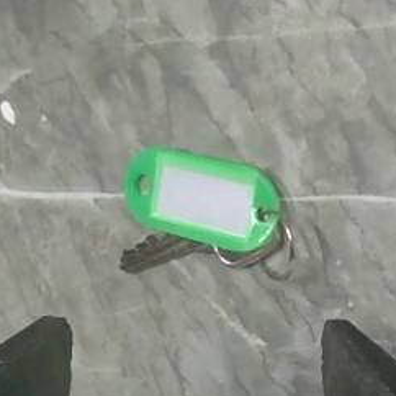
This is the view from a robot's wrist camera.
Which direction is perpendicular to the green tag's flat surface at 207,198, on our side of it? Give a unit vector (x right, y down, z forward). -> [-0.56, 0.05, -0.83]
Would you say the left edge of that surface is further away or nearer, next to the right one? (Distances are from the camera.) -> Further away.
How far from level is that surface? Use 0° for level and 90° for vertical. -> 3 degrees.
